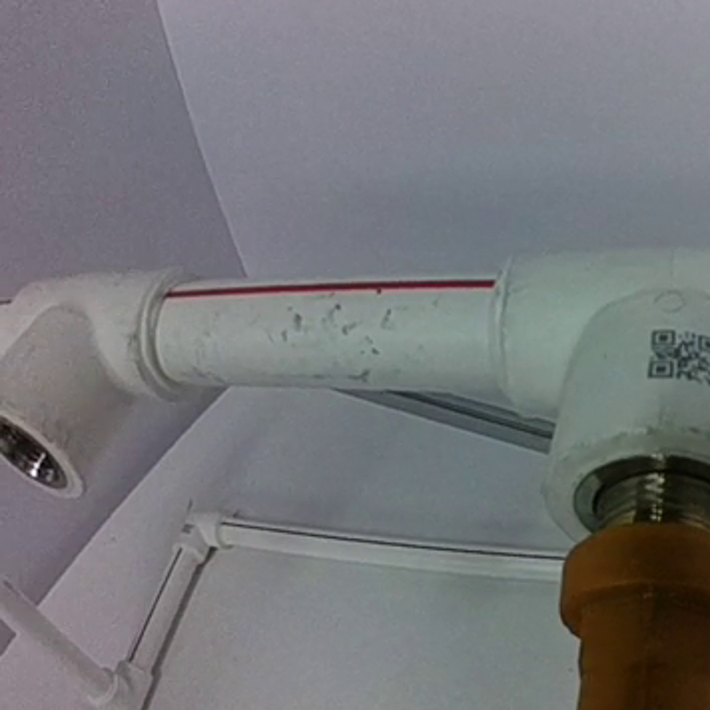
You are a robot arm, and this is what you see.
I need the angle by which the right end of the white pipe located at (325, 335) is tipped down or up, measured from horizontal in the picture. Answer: 0°
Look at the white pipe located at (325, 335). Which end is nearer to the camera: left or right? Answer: right
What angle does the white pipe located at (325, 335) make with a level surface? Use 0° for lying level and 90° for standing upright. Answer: 0°
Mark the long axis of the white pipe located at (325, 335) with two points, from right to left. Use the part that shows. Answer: (496, 336) and (154, 336)
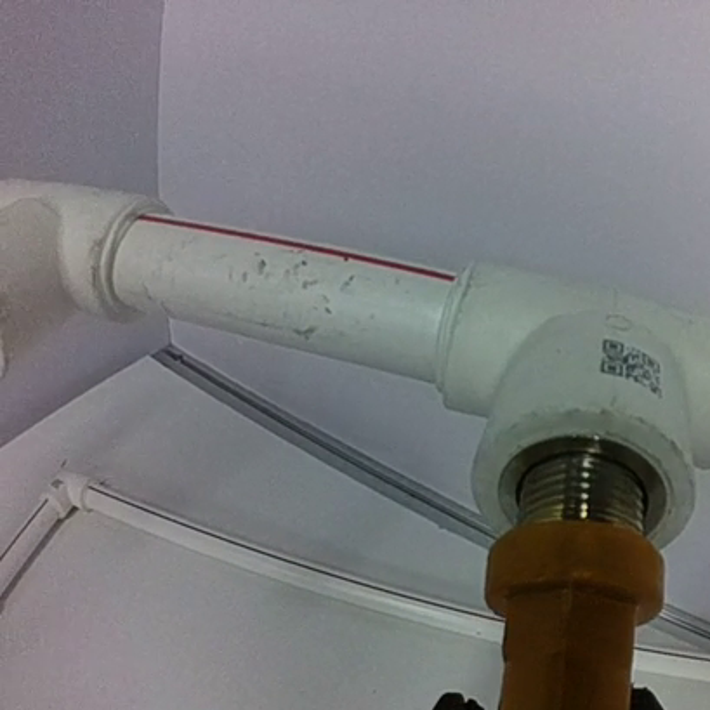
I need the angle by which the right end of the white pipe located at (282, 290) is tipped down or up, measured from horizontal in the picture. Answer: down by 15°
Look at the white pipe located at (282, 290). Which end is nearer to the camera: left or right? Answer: right
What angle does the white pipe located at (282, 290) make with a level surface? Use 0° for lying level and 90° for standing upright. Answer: 2°
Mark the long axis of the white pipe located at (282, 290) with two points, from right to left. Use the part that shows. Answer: (446, 334) and (117, 249)
